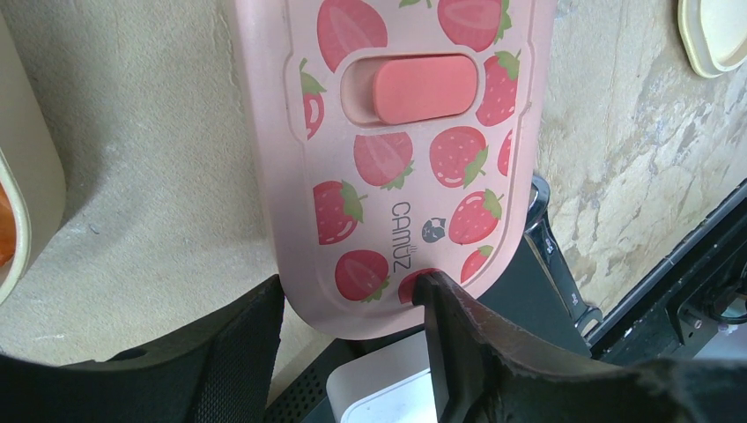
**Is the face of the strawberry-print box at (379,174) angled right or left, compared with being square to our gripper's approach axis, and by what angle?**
25° right

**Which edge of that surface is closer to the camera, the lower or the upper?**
the upper edge

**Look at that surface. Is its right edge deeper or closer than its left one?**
deeper

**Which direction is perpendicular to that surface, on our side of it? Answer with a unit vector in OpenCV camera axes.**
[0.39, 0.34, -0.86]

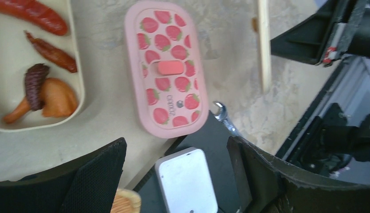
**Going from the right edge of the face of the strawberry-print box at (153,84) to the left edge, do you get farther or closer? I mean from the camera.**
closer

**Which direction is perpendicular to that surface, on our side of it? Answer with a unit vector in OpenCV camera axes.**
[0.38, -0.07, -0.92]

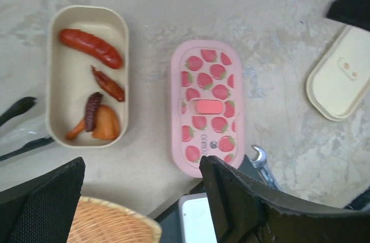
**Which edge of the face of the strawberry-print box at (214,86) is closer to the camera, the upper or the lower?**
the lower edge

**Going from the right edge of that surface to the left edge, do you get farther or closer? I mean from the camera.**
closer

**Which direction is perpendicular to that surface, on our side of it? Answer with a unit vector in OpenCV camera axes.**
[0.25, -0.08, -0.97]

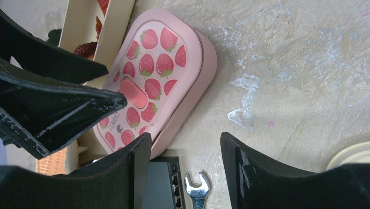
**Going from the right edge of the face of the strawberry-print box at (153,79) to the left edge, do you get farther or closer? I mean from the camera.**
farther

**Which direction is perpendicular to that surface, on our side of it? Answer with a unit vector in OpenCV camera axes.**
[-0.49, 0.07, -0.87]

